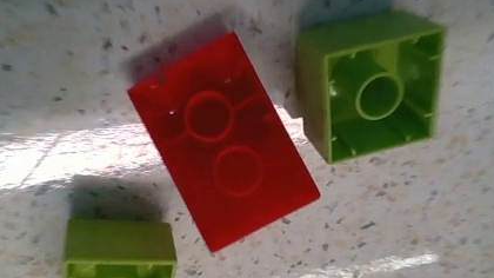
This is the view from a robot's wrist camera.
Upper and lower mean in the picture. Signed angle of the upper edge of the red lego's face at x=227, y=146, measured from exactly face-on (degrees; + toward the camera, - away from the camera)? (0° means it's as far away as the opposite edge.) -5
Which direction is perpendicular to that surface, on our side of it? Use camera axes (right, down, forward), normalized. (0.01, -0.10, -0.99)
